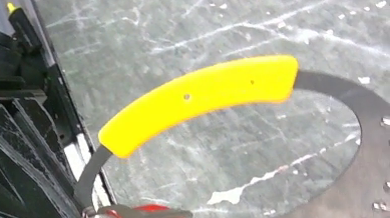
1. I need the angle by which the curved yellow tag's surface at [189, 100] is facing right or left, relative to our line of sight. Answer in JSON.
{"direction": "right", "degrees": 1}
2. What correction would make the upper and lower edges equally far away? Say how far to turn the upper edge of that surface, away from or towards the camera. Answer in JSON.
{"turn": "away", "degrees": 8}
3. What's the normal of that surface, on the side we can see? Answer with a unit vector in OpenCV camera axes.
(0.03, 0.16, -0.99)
